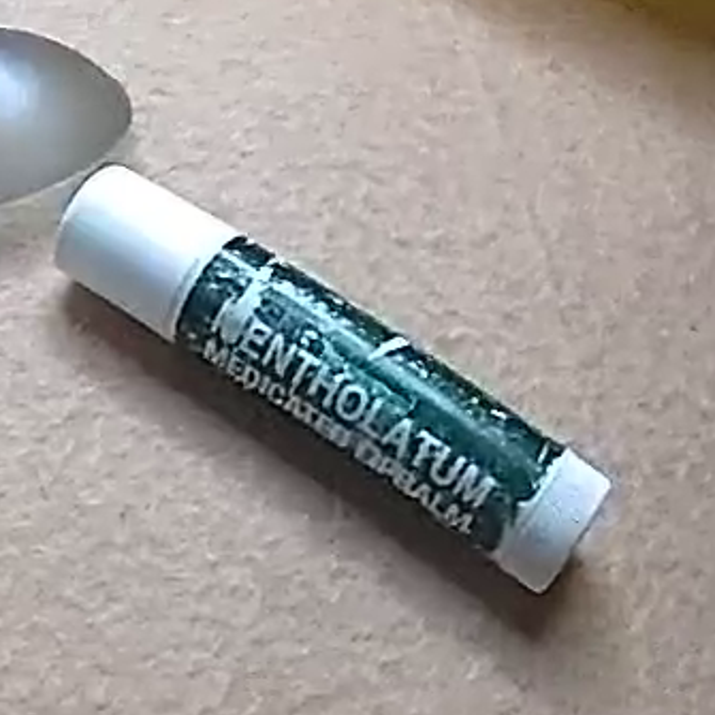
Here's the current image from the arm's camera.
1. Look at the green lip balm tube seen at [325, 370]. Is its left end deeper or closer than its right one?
deeper
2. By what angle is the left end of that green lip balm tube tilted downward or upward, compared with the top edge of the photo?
up by 33 degrees
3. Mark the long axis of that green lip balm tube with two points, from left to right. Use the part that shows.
[57, 207] and [583, 548]
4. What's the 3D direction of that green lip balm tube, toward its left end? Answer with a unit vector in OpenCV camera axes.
x=-0.83, y=-0.53, z=0.15
